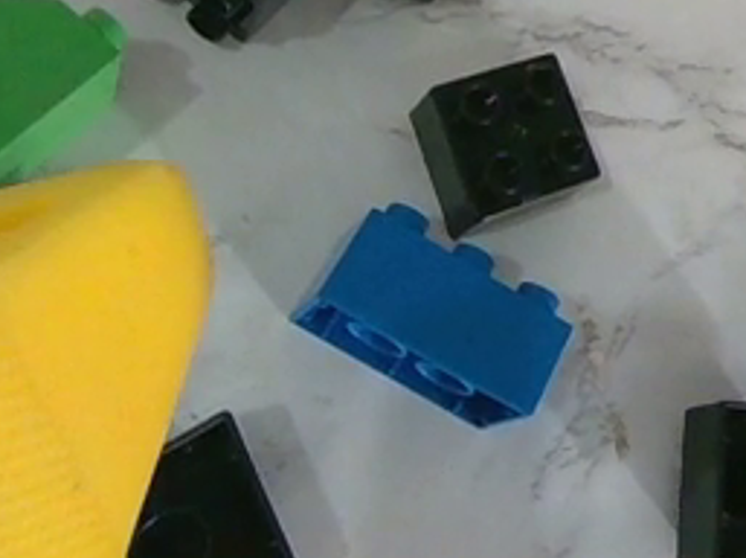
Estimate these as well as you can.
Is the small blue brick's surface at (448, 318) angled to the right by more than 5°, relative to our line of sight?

yes

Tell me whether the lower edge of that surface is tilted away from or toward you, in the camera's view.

toward me

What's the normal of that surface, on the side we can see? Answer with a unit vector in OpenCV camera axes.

x=0.20, y=-0.16, z=-0.97

